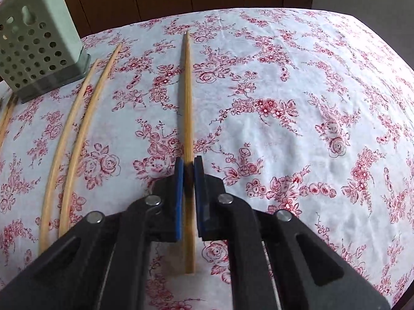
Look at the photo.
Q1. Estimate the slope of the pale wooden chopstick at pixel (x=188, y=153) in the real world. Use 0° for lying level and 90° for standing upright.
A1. 0°.

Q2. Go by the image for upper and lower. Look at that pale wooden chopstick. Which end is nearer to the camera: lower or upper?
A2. The lower end.

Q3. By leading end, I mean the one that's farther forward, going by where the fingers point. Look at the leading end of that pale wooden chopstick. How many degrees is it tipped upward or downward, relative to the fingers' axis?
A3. Upward by 37°.

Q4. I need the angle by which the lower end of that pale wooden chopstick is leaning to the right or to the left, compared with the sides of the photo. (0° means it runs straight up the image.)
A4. To the right by 1°.

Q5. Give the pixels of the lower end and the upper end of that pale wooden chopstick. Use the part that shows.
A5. (x=189, y=273) and (x=187, y=31)

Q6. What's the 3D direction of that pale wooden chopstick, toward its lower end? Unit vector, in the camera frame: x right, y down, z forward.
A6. x=0.06, y=0.89, z=-0.44

